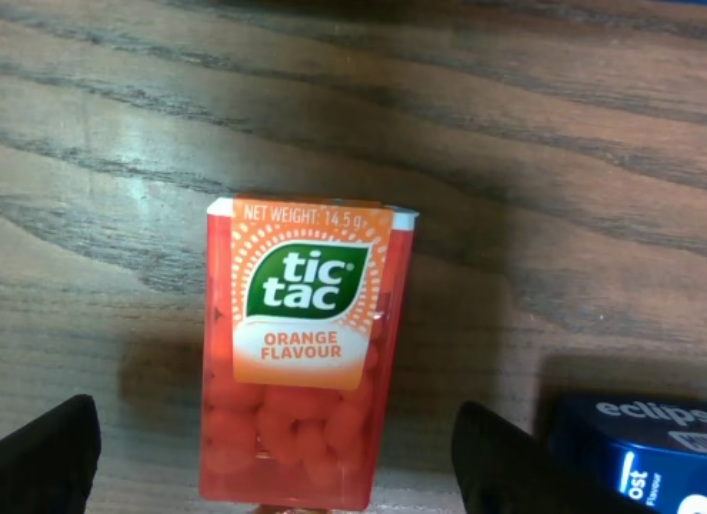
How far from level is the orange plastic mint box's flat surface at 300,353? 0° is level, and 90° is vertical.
2°.
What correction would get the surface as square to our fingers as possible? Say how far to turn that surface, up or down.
Turn it down by 14°.
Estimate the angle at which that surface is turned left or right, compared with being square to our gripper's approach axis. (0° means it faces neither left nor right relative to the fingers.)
Right by 3°.
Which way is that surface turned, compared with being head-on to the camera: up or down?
Down.
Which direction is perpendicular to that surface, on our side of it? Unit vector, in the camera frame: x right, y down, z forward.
(0.16, 0.21, -0.96)
